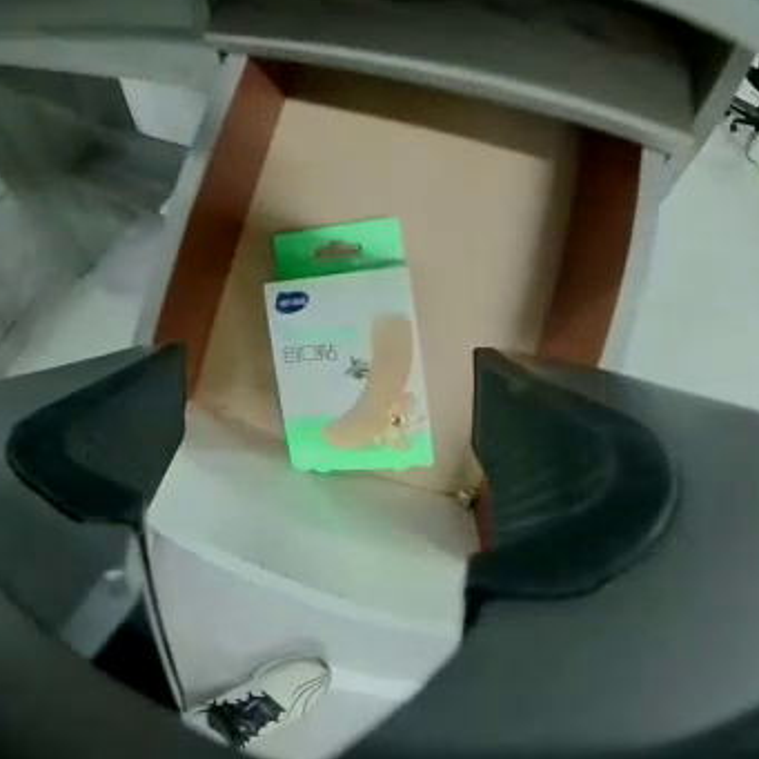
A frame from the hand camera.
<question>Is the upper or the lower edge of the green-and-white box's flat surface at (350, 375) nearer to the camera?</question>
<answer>the upper edge</answer>
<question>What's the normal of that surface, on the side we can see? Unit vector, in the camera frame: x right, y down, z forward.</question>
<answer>[-0.03, 0.37, -0.93]</answer>
